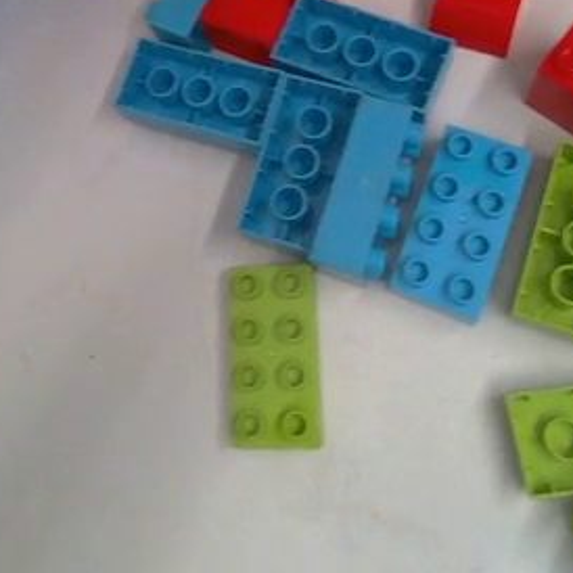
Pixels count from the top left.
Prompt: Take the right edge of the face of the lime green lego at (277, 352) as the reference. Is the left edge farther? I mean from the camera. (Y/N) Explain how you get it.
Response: Normal (right, down, forward): [-0.14, -0.12, -0.98]
Result: Y

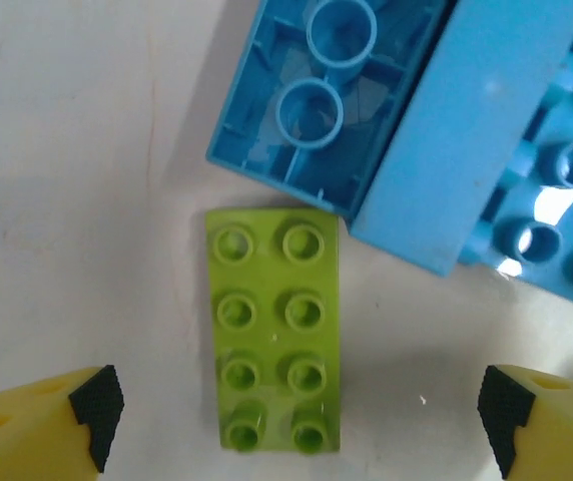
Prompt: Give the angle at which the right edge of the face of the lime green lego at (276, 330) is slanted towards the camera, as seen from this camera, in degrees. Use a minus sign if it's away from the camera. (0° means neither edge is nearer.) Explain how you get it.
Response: Normal (right, down, forward): [-0.10, 0.16, -0.98]
Result: 8

